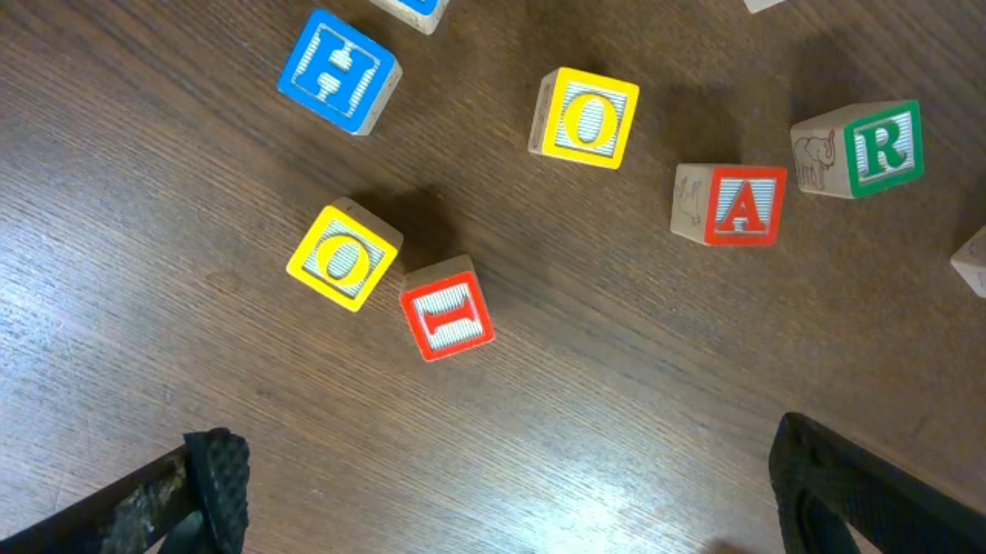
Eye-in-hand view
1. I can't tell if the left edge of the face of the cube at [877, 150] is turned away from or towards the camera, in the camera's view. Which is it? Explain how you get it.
Normal (right, down, forward): (0.08, 0.24, -0.97)
Result: Towards.
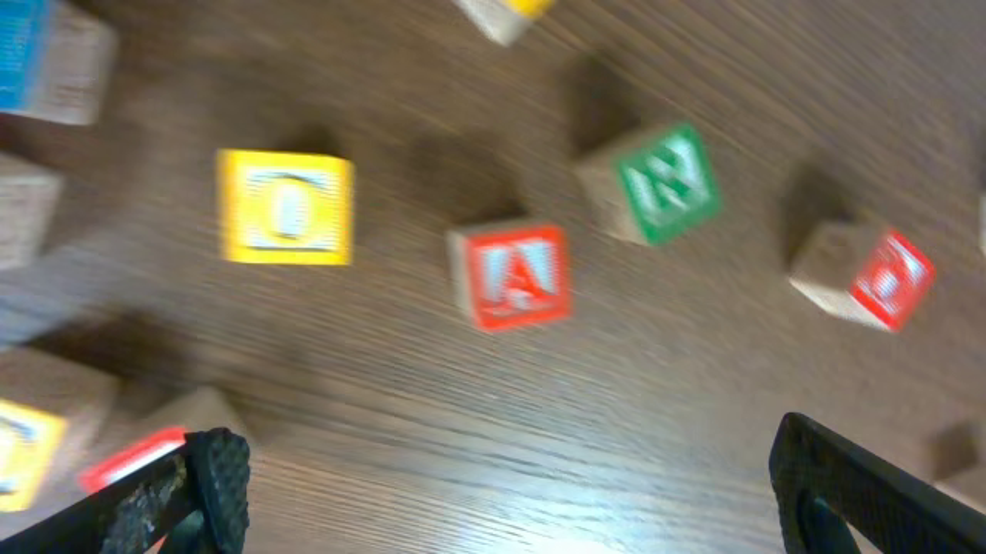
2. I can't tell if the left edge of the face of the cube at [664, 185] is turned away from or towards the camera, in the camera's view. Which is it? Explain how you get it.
Normal (right, down, forward): (0.21, 0.17, -0.96)
Result: Towards.
